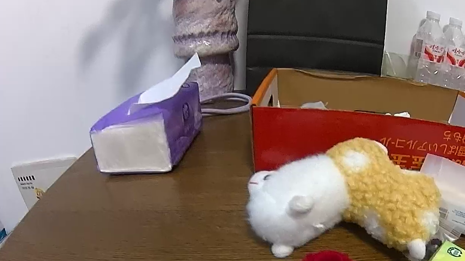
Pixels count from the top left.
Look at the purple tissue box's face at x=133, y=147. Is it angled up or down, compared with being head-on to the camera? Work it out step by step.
Normal (right, down, forward): (-0.15, 0.37, -0.92)
Result: down
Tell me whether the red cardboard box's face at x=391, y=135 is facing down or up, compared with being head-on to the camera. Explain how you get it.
Normal (right, down, forward): (-0.20, 0.41, -0.89)
Result: down
